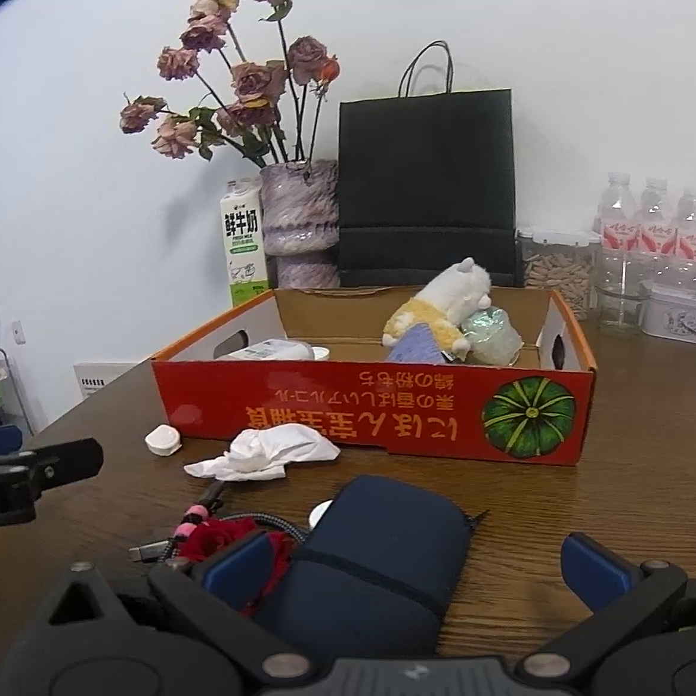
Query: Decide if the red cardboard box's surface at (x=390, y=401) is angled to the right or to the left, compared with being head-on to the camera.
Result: to the left
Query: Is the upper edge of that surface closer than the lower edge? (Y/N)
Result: Y
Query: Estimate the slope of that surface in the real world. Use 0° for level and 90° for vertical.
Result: 87°
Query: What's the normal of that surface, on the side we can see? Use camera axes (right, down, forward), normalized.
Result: [-0.30, 0.39, -0.87]
